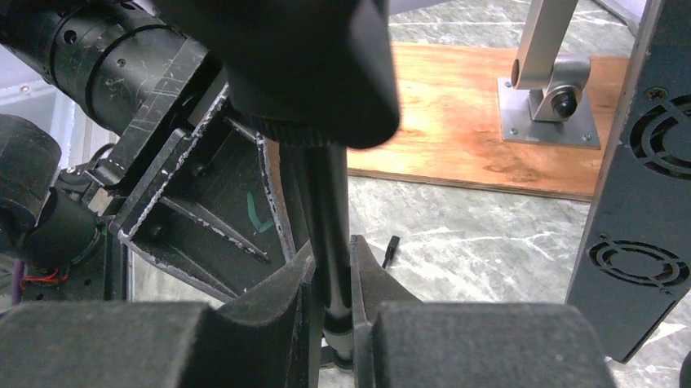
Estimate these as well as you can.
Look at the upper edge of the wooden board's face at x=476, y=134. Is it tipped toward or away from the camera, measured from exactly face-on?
away from the camera

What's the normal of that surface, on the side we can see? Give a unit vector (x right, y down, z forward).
x=-0.06, y=-0.53, z=-0.84

